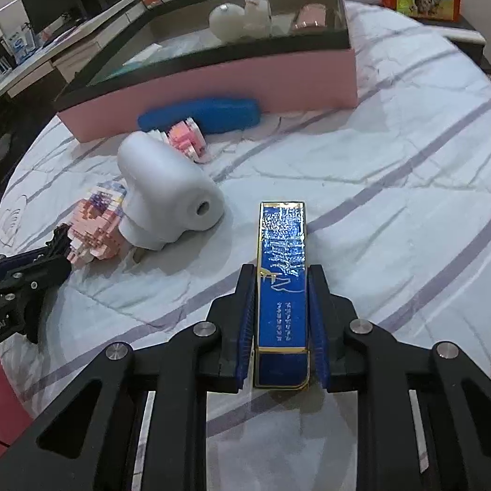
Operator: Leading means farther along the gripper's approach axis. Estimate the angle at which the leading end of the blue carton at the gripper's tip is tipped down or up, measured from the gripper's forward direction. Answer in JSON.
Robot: {"direction": "up", "degrees": 40}
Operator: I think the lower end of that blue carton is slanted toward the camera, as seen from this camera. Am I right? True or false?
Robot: true
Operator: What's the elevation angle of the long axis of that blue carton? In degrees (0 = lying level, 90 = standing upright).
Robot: 0 deg
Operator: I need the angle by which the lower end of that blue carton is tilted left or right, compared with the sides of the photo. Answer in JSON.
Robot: {"direction": "left", "degrees": 1}
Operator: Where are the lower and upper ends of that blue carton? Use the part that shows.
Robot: [280, 389] and [283, 201]
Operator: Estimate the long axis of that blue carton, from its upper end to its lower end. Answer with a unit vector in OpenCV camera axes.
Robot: x=-0.08, y=0.90, z=-0.43
